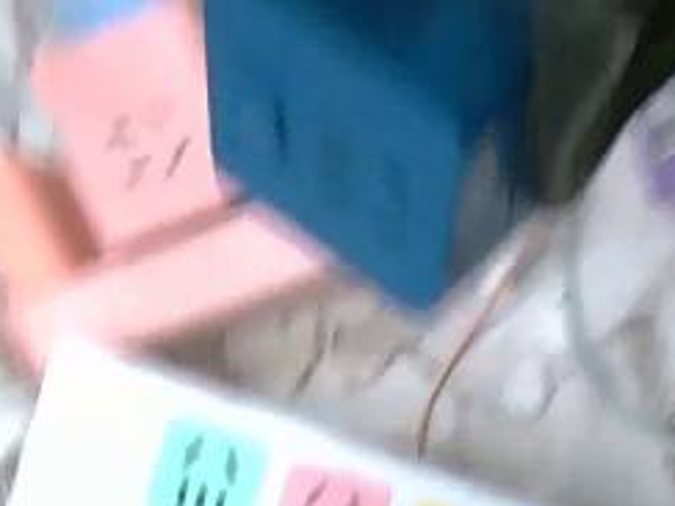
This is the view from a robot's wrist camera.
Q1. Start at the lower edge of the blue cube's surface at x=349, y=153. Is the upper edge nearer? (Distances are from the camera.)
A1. Yes.

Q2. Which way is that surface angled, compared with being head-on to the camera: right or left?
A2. Left.

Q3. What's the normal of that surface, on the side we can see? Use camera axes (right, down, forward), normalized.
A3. [-0.61, 0.55, -0.57]

